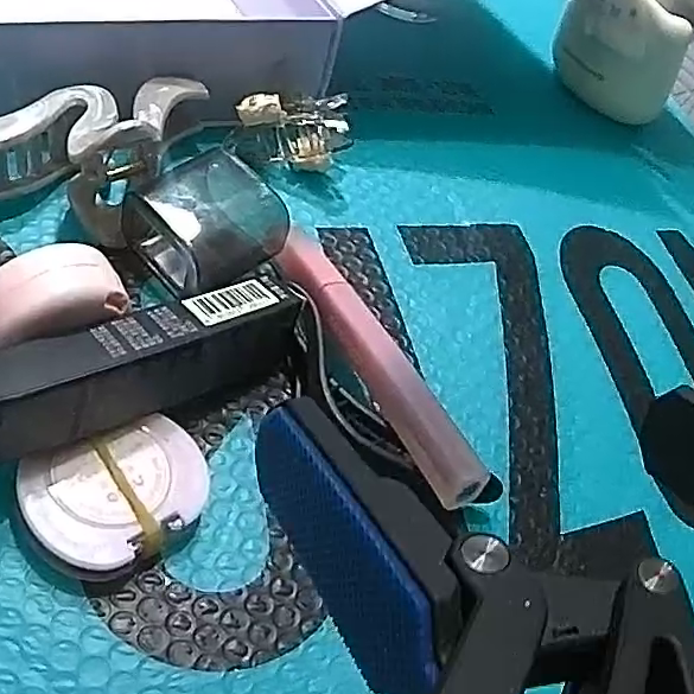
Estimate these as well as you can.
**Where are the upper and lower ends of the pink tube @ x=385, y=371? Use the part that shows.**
x=283, y=235 and x=478, y=512

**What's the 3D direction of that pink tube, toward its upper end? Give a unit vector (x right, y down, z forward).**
[-0.49, -0.66, 0.56]

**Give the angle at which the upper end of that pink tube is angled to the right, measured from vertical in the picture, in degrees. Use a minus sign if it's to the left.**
-35

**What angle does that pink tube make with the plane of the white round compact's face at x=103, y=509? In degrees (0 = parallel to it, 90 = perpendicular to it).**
9 deg

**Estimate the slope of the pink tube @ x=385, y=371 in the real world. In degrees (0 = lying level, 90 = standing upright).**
9 deg

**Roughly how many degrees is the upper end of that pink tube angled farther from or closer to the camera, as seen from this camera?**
farther from the camera by 33 deg

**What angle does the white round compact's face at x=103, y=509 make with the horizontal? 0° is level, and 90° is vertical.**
3 deg

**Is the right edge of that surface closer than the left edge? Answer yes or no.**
no

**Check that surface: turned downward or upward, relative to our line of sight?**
upward

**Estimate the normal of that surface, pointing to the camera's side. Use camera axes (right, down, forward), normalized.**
[0.36, -0.62, -0.69]

